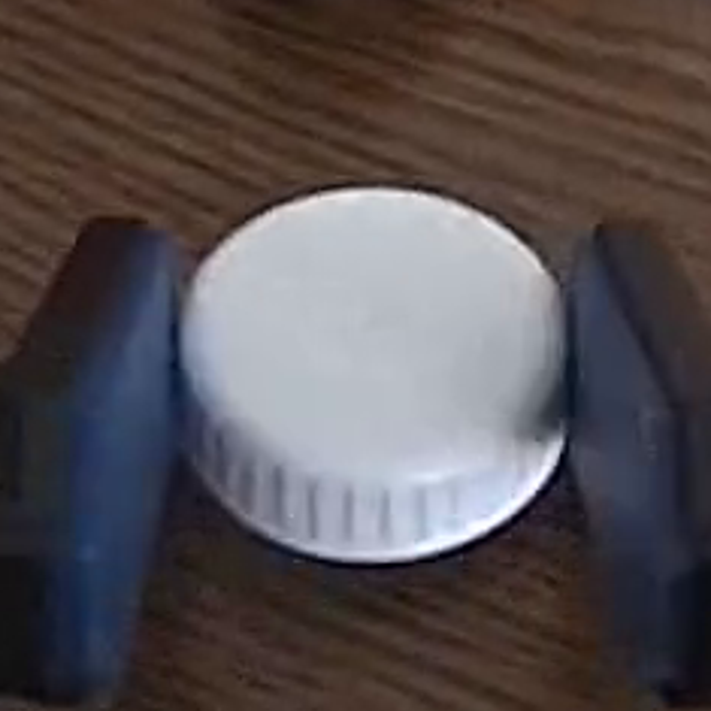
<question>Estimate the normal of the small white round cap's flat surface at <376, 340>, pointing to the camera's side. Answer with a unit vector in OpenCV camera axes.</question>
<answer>x=0.03, y=-0.62, z=-0.78</answer>
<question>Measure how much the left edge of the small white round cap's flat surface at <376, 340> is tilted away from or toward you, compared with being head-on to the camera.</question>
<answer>2° toward me</answer>
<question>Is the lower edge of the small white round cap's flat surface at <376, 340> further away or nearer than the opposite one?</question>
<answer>nearer</answer>
